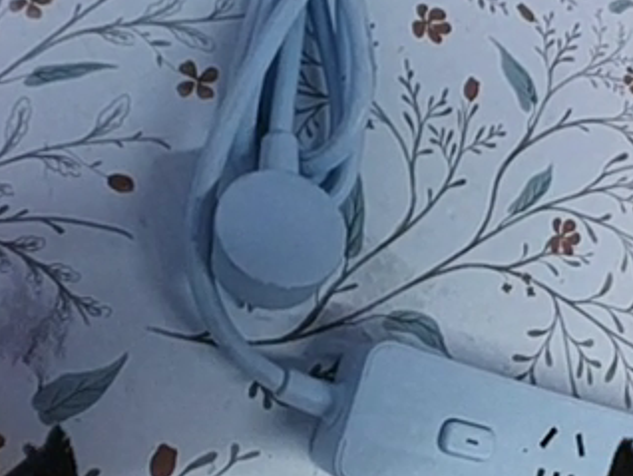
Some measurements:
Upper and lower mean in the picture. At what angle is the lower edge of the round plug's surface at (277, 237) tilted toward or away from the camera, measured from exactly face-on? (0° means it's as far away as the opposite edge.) 26° toward the camera.
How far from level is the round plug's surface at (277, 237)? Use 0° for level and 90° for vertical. 16°.
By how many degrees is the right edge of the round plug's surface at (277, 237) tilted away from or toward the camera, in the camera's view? 19° away from the camera.
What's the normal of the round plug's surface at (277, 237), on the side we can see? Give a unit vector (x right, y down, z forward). x=0.34, y=-0.43, z=-0.84
